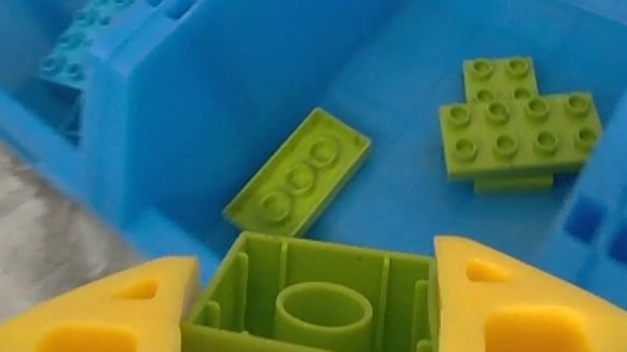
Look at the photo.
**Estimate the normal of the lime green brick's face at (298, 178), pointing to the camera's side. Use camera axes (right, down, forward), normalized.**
(-0.16, -0.46, -0.87)

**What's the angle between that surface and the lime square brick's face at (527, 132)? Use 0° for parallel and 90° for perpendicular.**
2 deg.

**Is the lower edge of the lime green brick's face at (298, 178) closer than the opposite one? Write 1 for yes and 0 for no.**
1

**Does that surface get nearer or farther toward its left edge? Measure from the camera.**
Farther.

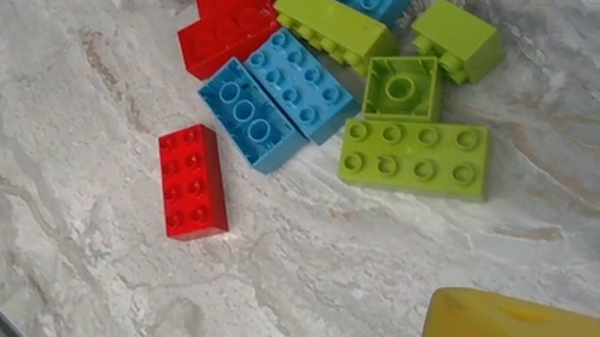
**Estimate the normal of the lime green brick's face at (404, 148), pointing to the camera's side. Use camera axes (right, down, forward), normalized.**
(-0.35, -0.22, -0.91)

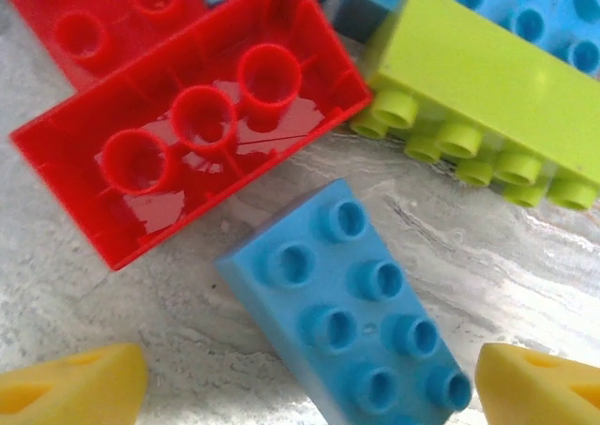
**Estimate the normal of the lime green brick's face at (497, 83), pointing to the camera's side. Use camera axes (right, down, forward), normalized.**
(0.13, 0.06, -0.99)

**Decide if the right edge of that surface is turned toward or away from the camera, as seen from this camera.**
Away.

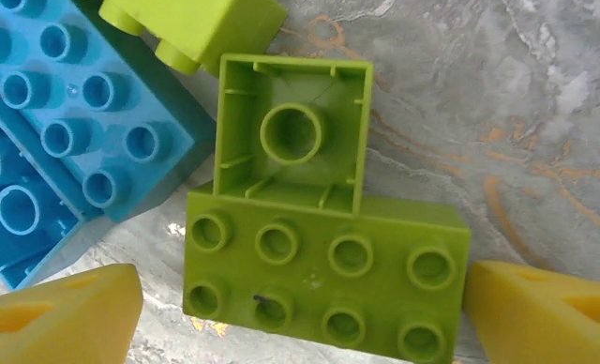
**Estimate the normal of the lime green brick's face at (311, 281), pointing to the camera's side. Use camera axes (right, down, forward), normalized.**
(-0.21, 0.21, -0.96)

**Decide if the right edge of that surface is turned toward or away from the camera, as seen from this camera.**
Toward.

